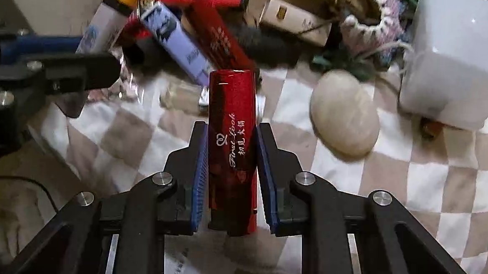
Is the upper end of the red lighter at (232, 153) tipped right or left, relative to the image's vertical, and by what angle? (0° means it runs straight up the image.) 2 degrees left.
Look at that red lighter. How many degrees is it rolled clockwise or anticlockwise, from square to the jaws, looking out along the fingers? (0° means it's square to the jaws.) 3 degrees anticlockwise.
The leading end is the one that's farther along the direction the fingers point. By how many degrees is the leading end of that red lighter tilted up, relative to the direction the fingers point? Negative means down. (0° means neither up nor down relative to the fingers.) 58
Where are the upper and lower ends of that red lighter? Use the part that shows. (229, 69) and (236, 236)
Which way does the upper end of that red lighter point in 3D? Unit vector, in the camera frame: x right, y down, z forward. [-0.05, -1.00, 0.01]
